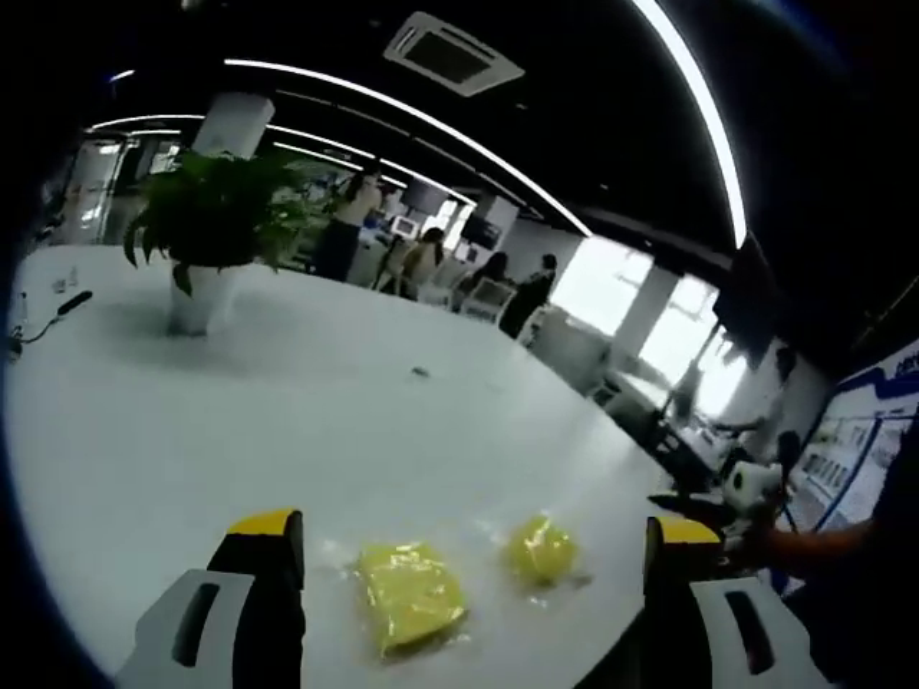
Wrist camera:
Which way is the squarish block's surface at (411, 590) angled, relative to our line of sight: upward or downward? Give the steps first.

Normal (right, down, forward): x=0.43, y=-0.85, z=-0.31
Result: up

